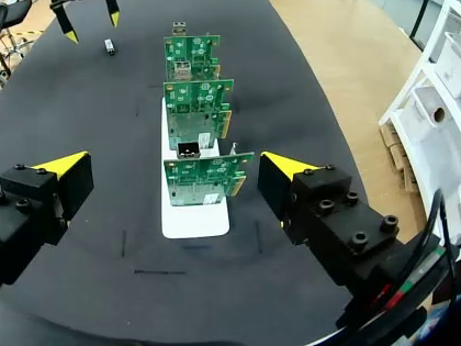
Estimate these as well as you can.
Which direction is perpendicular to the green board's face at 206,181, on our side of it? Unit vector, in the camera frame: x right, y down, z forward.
[0.13, 0.92, -0.38]
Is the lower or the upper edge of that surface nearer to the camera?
the upper edge
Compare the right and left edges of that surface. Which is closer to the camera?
the left edge
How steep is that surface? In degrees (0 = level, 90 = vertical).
90°
